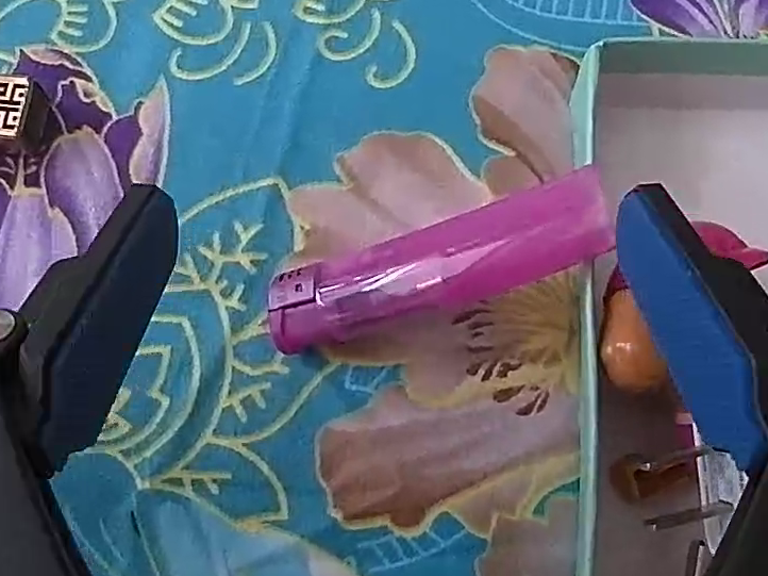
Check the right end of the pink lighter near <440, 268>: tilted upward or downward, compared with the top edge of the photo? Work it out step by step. Ends: right <612, 206>; left <264, 318>
Result: up
